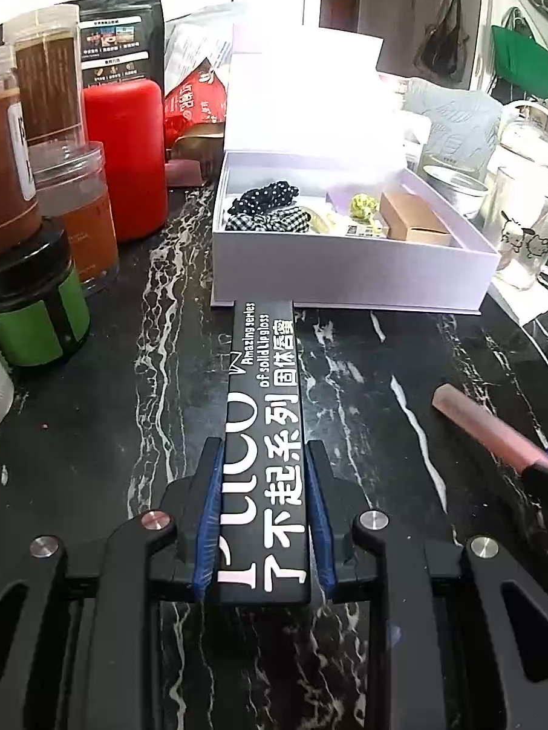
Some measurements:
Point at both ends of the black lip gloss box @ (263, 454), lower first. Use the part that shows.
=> (264, 604) and (261, 301)
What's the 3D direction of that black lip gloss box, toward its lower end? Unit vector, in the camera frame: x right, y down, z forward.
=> x=0.03, y=0.78, z=-0.62
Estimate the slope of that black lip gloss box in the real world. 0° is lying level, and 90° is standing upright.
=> 5 degrees
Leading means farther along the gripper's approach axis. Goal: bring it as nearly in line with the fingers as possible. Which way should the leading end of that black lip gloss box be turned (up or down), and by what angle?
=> turn it down by 35 degrees
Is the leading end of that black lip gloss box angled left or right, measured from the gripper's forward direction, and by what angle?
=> 0 degrees
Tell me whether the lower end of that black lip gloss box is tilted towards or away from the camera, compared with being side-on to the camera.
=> towards
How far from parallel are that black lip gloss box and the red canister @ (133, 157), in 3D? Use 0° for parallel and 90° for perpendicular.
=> 85 degrees
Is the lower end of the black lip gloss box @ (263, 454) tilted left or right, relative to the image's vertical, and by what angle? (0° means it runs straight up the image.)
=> right by 1 degree
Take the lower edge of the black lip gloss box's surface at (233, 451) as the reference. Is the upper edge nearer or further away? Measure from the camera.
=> further away
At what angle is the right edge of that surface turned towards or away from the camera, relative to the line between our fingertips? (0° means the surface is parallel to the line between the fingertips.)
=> towards by 1 degree
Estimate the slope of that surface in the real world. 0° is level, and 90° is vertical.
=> 5 degrees
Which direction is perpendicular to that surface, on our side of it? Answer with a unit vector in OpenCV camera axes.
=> x=0.03, y=-0.62, z=-0.79
